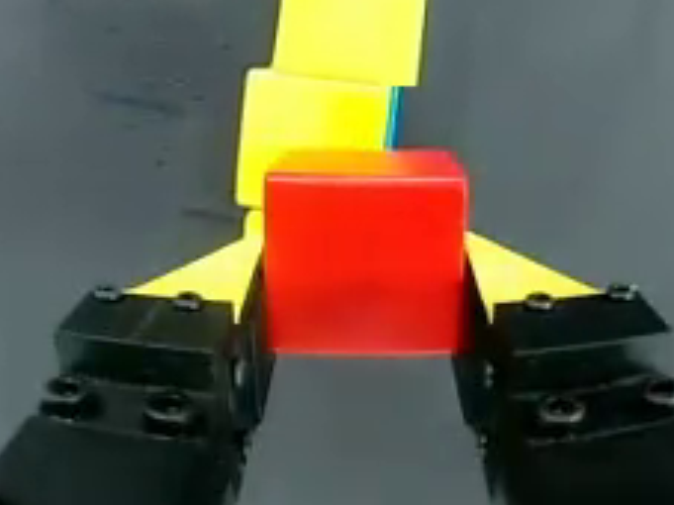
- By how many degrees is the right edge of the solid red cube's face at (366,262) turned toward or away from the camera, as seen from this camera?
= 1° toward the camera.
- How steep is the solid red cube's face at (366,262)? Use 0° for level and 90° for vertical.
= 4°.
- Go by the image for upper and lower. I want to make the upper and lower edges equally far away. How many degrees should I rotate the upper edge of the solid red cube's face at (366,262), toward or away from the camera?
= Turn it 22° away from the camera.
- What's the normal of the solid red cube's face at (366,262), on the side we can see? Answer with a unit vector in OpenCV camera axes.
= (-0.05, 0.36, -0.93)
